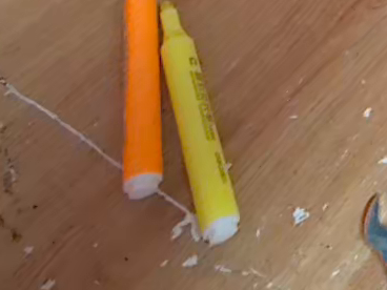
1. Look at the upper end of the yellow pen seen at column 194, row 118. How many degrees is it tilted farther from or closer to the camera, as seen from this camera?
28 degrees farther
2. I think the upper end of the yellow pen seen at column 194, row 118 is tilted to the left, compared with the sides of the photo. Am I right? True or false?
true
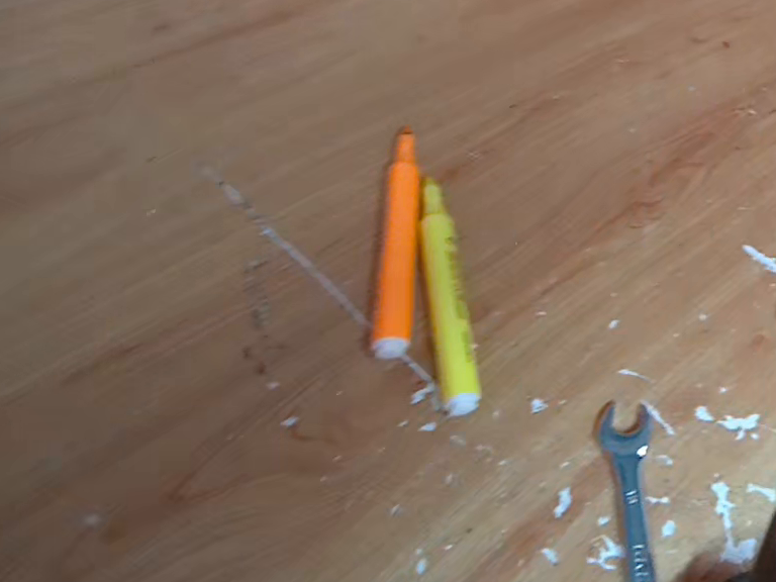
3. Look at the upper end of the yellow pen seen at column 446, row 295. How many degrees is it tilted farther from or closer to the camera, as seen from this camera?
27 degrees farther
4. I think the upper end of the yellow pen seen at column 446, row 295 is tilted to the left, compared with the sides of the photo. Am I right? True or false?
true
